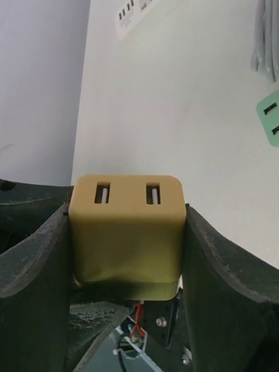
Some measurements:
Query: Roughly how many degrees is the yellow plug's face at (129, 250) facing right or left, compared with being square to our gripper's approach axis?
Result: left by 2 degrees
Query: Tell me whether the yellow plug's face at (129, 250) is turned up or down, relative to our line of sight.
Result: down
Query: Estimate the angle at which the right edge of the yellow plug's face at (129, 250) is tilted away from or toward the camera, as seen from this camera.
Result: toward by 2 degrees
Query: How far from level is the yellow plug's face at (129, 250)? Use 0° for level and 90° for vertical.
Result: 58 degrees
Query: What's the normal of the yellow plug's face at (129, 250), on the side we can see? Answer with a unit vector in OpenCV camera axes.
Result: [-0.01, 0.49, -0.87]
